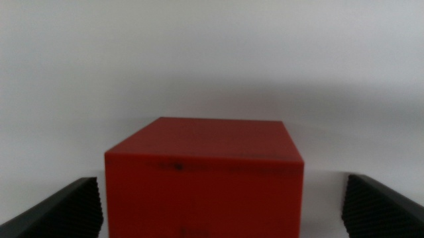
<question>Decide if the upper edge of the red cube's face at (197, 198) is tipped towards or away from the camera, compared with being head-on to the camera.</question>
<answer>towards the camera</answer>
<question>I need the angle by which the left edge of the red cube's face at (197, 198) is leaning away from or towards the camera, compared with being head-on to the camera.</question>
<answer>away from the camera by 5 deg</answer>
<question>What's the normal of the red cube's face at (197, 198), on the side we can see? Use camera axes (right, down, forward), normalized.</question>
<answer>[-0.04, 0.18, -0.98]</answer>
